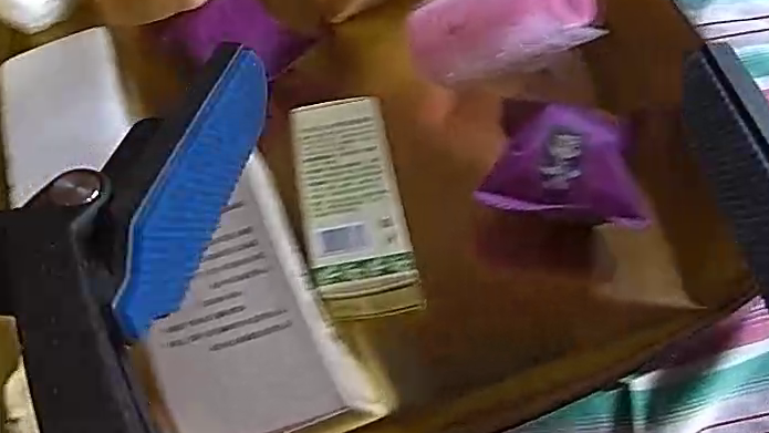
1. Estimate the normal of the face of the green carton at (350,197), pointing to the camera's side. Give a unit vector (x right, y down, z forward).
x=-0.11, y=-0.39, z=-0.92
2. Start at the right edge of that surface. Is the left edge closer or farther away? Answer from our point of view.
farther away
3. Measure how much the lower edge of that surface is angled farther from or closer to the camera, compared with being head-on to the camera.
25 deg closer
